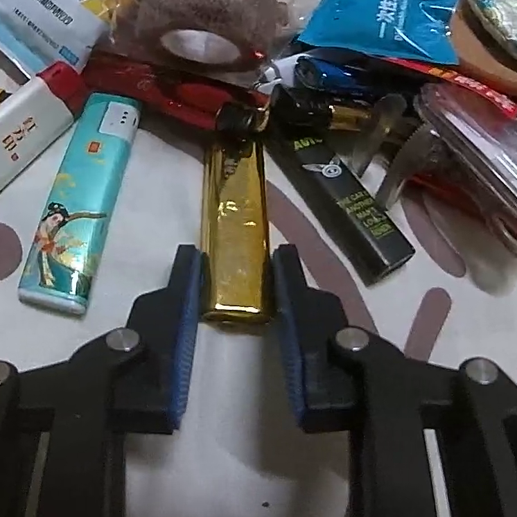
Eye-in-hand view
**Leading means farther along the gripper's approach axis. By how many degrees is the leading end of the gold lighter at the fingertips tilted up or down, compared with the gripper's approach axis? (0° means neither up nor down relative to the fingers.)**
Up by 35 degrees.

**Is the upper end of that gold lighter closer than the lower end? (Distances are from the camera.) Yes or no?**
No.

